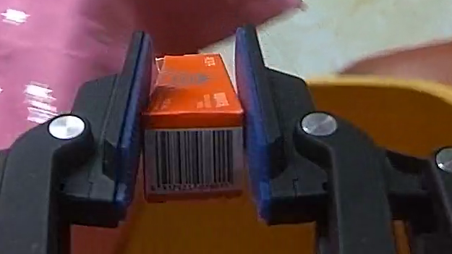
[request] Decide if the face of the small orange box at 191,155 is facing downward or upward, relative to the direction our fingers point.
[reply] up
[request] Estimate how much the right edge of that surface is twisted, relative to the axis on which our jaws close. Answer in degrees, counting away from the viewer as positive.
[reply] 9
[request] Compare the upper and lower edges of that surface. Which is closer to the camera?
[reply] upper
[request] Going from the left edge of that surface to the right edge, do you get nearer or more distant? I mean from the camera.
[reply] more distant
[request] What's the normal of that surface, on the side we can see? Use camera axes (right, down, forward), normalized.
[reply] x=0.23, y=0.20, z=-0.95
